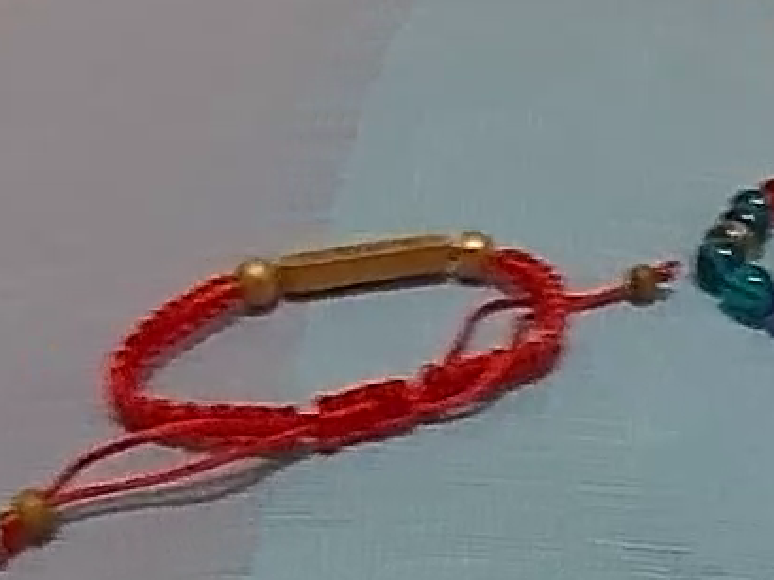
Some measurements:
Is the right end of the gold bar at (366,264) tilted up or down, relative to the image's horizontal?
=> Up.
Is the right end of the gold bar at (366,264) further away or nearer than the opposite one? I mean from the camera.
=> Further away.
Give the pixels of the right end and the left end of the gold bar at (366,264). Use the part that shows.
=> (457,252) and (276,279)
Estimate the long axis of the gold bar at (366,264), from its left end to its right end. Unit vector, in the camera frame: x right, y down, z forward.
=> x=0.97, y=-0.14, z=0.19
